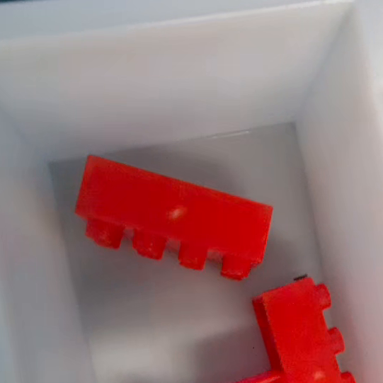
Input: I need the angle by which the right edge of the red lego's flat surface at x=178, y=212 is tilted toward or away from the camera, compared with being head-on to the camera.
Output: 4 degrees toward
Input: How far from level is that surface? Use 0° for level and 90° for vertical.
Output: 3 degrees
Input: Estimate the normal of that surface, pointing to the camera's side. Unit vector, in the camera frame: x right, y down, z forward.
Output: (-0.04, -0.17, -0.98)
